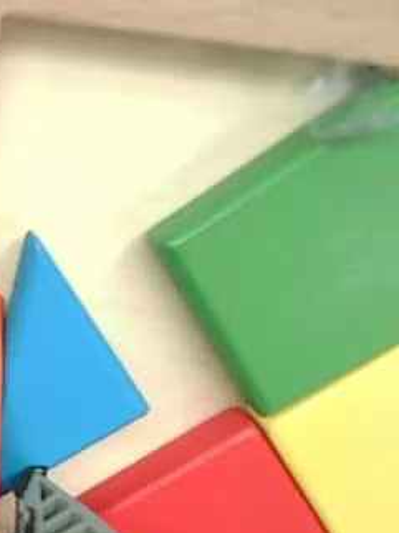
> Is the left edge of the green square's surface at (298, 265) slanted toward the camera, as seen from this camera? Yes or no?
Yes.
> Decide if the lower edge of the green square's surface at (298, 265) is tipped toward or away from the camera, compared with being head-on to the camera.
Away.
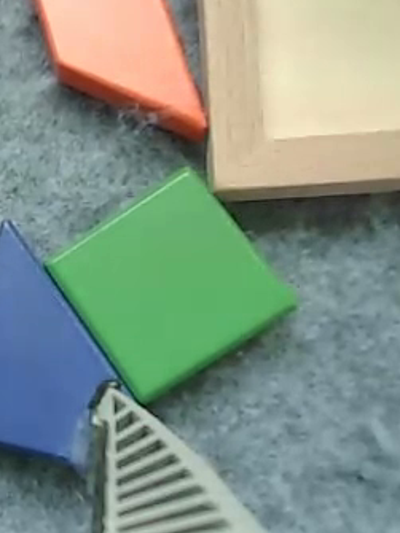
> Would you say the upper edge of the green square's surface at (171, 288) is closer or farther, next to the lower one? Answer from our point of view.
Farther.
